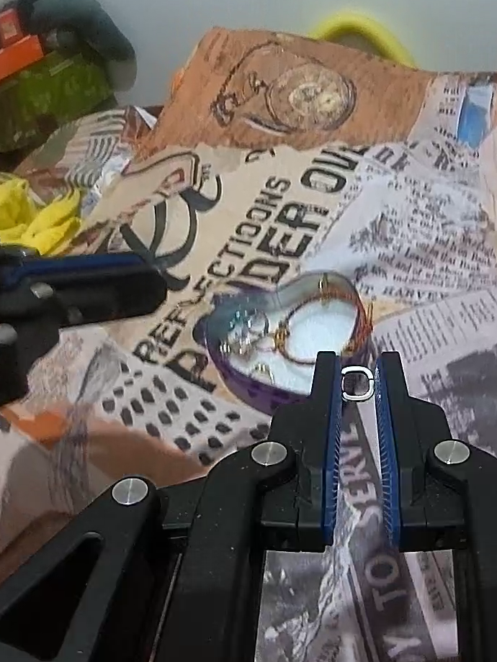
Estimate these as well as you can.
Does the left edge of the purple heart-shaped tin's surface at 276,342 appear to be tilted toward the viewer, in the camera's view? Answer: no
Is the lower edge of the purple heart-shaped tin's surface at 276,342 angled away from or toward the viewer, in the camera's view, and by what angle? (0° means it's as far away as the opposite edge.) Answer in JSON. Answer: {"direction": "toward", "degrees": 48}
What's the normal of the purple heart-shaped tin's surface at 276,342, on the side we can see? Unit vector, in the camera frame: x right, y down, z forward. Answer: (-0.25, -0.74, -0.63)
